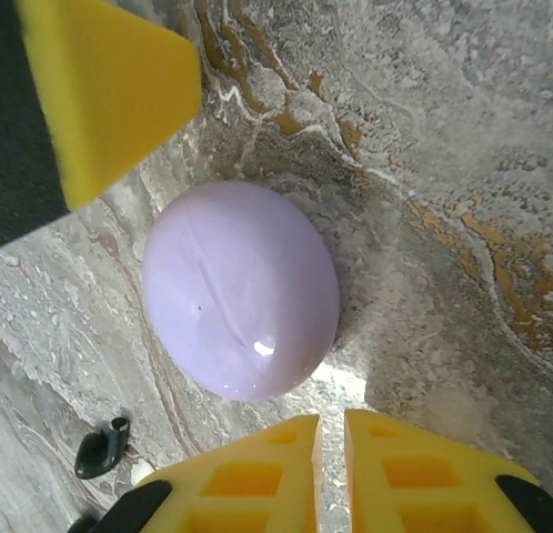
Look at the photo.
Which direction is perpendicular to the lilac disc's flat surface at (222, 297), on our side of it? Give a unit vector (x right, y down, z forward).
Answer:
x=-0.54, y=0.10, z=-0.84
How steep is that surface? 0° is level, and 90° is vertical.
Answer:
9°.
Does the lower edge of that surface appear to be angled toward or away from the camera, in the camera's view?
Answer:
Away from the camera.
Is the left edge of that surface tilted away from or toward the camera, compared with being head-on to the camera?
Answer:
Away from the camera.
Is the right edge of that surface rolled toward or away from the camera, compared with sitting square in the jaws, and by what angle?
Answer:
Toward the camera by 25°.
